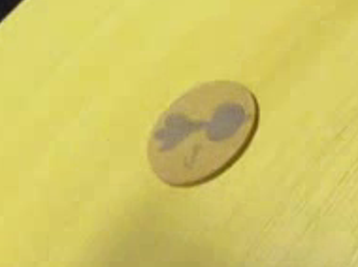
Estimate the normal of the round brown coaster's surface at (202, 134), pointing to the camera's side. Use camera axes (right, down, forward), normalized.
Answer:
[-0.56, -0.56, -0.61]
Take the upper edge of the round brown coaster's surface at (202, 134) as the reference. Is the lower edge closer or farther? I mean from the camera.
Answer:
Closer.
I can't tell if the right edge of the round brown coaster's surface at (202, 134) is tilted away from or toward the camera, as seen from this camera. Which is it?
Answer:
Toward the camera.
